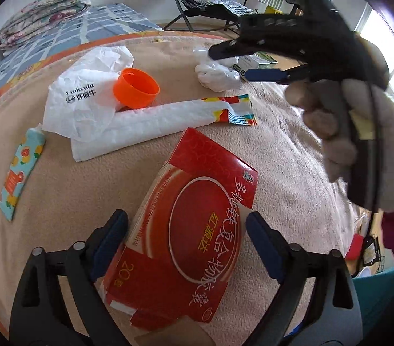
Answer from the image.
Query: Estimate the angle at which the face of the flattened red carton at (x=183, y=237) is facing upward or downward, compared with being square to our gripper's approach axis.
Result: 39° upward.
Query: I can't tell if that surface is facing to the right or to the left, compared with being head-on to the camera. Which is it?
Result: To the right.
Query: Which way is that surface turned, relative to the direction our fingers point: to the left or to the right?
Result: To the right.
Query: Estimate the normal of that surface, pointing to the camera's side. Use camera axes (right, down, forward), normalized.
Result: [0.41, -0.36, -0.84]
